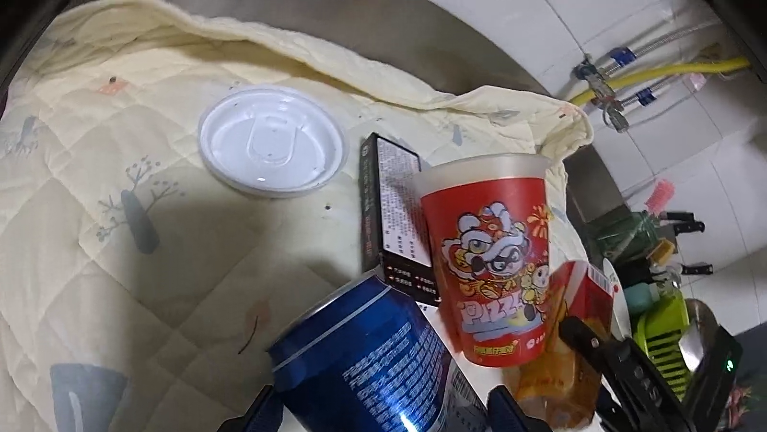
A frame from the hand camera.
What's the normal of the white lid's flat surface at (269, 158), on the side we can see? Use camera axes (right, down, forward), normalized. [0.50, -0.48, -0.72]
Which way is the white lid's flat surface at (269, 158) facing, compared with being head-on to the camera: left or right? Right.
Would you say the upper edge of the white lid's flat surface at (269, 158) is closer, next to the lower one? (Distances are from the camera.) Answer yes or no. No.
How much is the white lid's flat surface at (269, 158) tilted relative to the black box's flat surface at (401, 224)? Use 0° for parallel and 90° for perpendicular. 5 degrees.
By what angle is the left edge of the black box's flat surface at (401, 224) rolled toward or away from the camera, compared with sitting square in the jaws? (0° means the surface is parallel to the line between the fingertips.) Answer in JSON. {"direction": "toward", "degrees": 32}
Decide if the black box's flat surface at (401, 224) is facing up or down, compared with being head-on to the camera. Up.
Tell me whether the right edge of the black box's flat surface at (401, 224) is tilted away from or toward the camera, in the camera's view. Away.
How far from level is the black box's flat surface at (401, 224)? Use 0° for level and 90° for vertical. 1 degree.
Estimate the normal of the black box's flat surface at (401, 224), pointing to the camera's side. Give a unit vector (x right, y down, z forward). [0.54, -0.52, -0.66]
